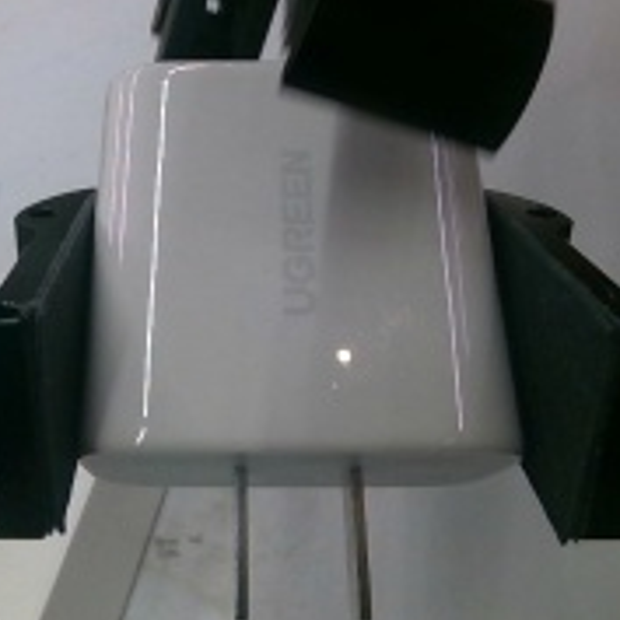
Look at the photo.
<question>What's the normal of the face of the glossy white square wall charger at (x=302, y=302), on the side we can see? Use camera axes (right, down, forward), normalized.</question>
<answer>x=0.08, y=-0.25, z=-0.96</answer>
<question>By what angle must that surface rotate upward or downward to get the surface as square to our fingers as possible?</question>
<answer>Turn it 37 degrees downward</answer>
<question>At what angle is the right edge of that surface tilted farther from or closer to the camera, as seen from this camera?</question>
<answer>4 degrees farther from the camera</answer>
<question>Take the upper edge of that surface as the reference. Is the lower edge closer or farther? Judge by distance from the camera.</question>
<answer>Closer</answer>
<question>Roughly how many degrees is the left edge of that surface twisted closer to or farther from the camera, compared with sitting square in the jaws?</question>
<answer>2 degrees farther from the camera</answer>
